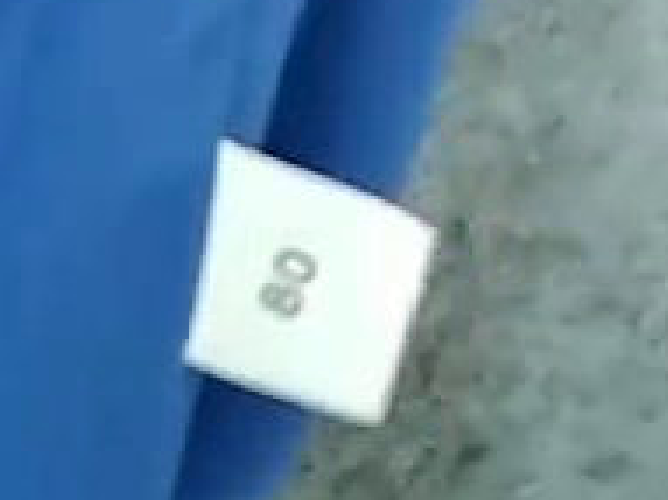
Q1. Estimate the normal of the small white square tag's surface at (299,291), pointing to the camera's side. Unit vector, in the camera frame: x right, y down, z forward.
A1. [0.55, 0.15, -0.82]

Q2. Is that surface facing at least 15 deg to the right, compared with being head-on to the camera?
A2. Yes.

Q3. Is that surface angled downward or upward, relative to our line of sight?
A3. Down.

